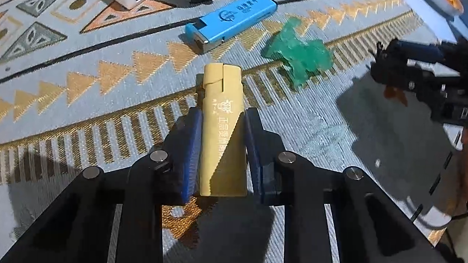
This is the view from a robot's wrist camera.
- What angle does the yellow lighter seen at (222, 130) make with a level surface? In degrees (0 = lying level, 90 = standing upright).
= 4°
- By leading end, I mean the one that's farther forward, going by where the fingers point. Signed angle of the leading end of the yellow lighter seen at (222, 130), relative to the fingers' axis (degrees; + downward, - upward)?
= -41
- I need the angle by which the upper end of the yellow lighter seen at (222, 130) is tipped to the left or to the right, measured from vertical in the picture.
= to the right by 1°
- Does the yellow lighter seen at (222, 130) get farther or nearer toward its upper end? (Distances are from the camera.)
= farther
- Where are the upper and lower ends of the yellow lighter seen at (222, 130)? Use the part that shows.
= (224, 62) and (221, 197)
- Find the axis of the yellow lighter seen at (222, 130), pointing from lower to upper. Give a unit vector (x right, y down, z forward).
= x=0.00, y=-0.97, z=0.25
